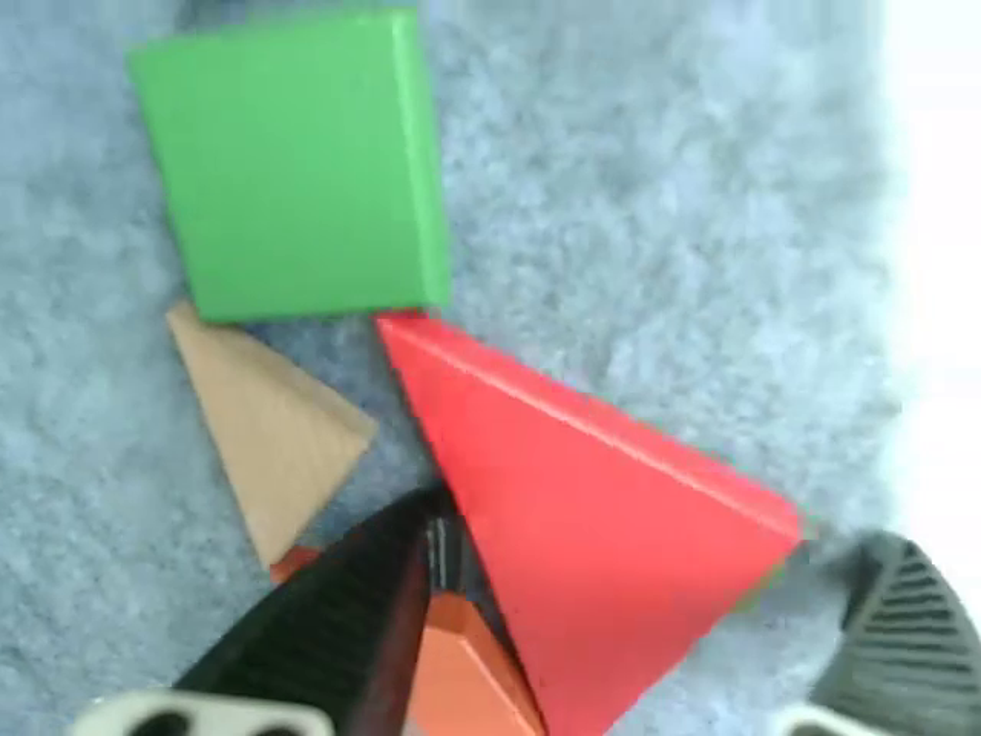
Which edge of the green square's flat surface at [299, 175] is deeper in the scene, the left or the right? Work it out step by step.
Normal (right, down, forward): [-0.19, 0.42, -0.88]
Result: The left edge.
